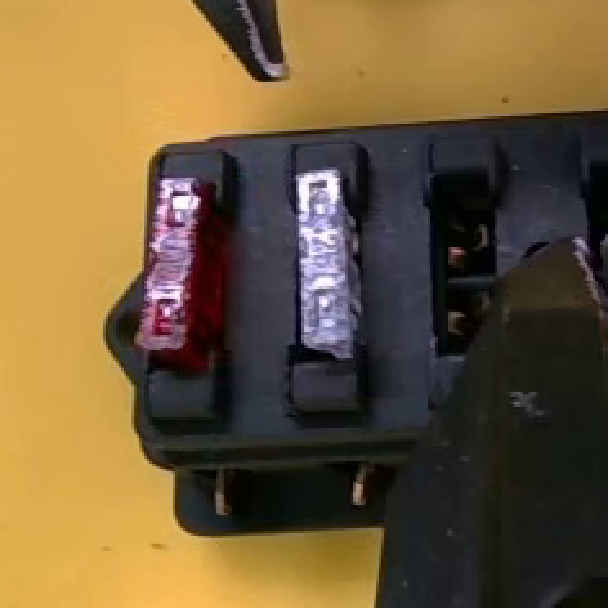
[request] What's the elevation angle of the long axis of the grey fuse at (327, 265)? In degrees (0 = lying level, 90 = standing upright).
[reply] 1 deg
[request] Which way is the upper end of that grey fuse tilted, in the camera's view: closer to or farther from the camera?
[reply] farther from the camera
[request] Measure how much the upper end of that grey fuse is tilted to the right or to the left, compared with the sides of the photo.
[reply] to the left by 3 deg
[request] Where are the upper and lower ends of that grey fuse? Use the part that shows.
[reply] (322, 172) and (332, 360)
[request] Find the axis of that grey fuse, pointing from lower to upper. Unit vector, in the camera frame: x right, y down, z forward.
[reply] x=-0.05, y=-0.95, z=0.30
